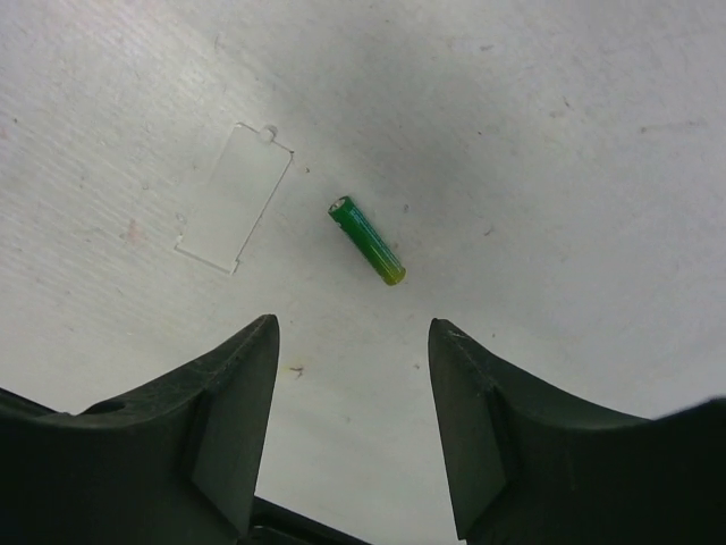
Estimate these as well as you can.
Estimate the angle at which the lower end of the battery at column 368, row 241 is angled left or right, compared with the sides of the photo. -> Right by 39°
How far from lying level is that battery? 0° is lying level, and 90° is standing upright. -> 3°
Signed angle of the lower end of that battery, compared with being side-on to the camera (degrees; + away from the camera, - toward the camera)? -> 22
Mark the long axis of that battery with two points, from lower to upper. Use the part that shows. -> column 400, row 281 and column 335, row 201
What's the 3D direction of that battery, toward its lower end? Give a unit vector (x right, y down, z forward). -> x=0.59, y=0.70, z=0.41
